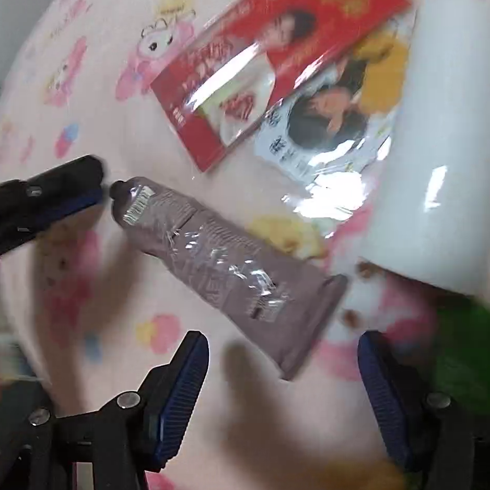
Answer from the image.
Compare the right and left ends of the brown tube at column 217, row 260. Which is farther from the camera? Left
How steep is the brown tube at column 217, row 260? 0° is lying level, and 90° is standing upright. 5 deg
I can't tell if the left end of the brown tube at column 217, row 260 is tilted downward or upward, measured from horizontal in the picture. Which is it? Up
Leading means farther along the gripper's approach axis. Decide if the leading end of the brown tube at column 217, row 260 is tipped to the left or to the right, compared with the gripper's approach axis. Left
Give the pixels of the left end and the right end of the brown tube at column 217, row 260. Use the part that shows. column 113, row 184 and column 324, row 332
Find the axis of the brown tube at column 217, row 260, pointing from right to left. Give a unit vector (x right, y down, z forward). [-0.77, -0.50, 0.39]
